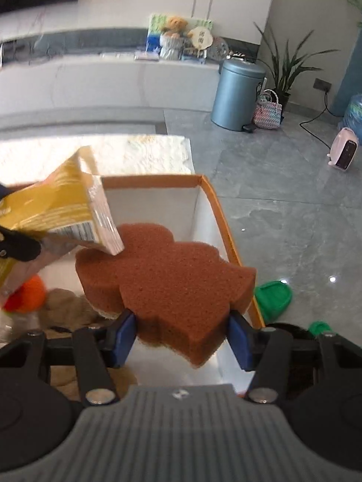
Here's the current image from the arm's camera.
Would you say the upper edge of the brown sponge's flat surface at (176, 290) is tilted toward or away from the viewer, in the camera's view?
Away
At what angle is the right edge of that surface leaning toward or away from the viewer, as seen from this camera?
Toward by 7°
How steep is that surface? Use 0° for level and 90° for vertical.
14°
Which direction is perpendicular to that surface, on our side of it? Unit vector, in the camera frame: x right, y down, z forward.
x=-0.09, y=-0.72, z=-0.69
